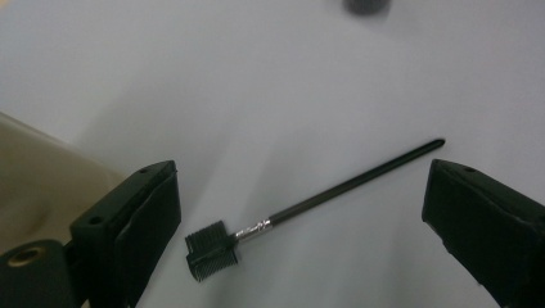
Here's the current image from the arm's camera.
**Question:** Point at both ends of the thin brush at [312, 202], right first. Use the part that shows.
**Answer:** [443, 140] and [187, 261]

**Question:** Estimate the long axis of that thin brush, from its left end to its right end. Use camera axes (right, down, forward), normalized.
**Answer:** [0.91, -0.40, 0.10]

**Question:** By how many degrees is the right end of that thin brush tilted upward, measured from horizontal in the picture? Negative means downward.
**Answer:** 25

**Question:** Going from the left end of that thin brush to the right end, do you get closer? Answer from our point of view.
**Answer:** no

